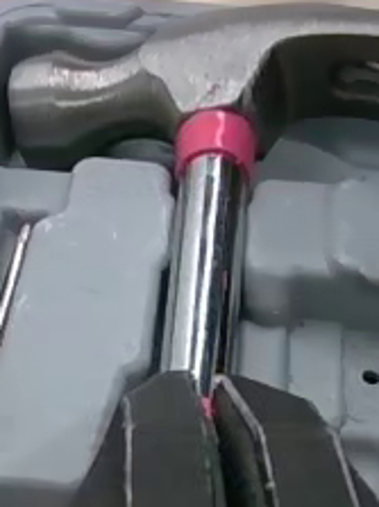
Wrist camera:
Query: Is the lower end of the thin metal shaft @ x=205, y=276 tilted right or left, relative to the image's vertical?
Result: left
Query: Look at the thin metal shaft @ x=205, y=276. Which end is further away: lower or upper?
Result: upper
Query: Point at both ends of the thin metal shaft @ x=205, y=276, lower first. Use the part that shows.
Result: x=188, y=392 and x=222, y=155
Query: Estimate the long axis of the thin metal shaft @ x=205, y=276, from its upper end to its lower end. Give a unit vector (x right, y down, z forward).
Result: x=-0.12, y=0.78, z=-0.61
